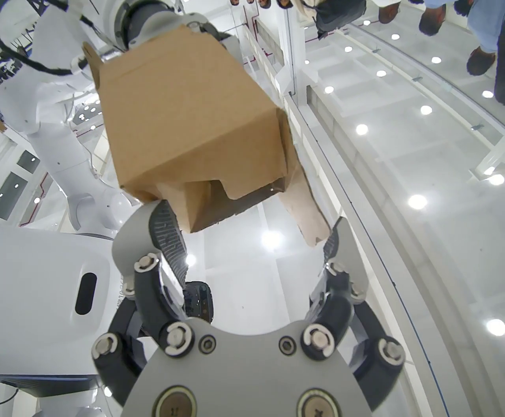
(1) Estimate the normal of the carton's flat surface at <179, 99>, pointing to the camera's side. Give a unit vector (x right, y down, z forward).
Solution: (-0.07, -0.33, -0.94)
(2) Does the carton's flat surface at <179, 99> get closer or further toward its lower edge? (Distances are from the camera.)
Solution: closer
